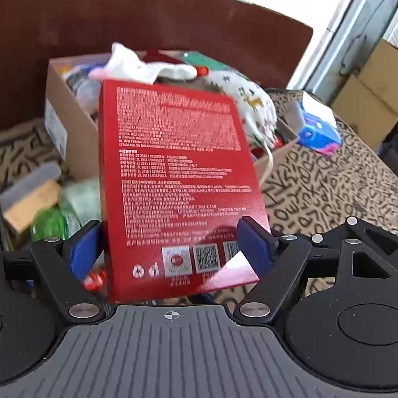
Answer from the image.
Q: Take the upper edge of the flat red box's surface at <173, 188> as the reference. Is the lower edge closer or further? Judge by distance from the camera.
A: Closer.
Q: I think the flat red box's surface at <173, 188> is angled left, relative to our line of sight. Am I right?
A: No.
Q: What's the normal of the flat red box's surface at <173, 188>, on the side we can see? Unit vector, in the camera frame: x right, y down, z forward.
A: (0.39, -0.26, -0.88)
